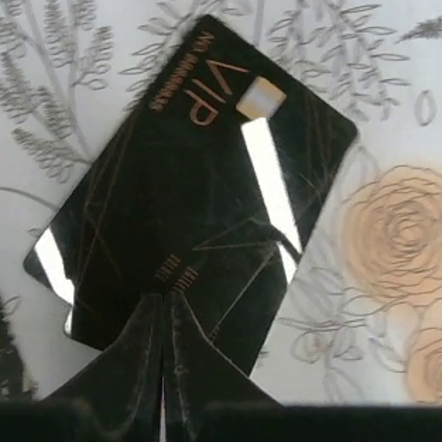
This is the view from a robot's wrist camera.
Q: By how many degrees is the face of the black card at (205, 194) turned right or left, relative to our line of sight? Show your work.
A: Normal (right, down, forward): x=0.11, y=0.05, z=-0.99
Result: right by 5 degrees
